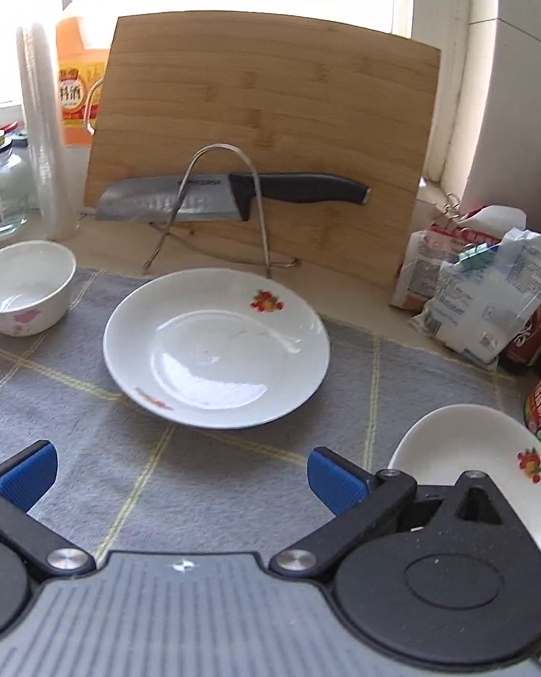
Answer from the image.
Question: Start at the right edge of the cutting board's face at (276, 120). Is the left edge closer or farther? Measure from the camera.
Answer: farther

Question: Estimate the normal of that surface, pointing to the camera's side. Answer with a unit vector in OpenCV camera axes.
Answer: [-0.22, 0.30, -0.93]

